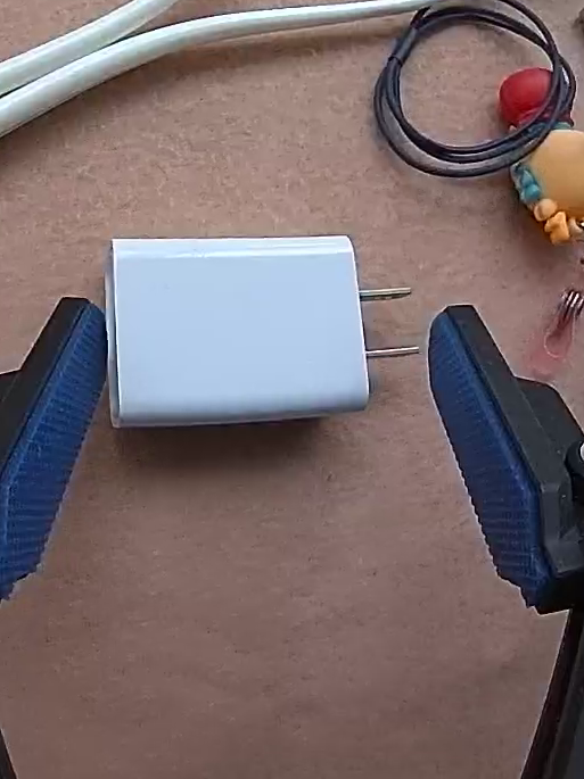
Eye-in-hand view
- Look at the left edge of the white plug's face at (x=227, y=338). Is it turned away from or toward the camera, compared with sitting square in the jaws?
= Toward
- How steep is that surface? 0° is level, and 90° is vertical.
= 1 deg
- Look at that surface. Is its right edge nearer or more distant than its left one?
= More distant
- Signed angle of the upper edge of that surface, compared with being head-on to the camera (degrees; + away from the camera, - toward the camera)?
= 6
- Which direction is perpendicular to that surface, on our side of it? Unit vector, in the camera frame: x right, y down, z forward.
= [0.29, -0.03, -0.96]
